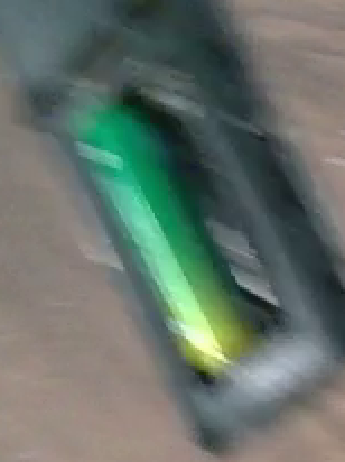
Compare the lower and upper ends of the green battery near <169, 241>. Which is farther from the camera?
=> Upper.
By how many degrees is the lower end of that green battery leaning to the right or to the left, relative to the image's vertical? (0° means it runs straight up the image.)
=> Right by 26°.
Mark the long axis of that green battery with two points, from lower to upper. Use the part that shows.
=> <231, 369> and <100, 99>
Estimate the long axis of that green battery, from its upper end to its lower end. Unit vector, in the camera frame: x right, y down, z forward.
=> [0.39, 0.81, -0.43]
